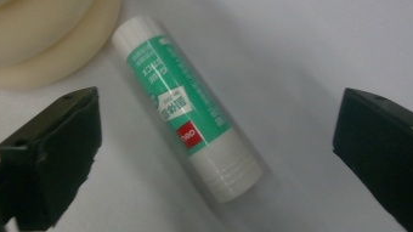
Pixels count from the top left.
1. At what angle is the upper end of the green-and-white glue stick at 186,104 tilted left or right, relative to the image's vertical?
34° left
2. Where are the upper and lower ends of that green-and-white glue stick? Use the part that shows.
129,19 and 245,192
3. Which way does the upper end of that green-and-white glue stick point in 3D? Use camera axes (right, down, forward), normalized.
(-0.56, -0.82, 0.04)
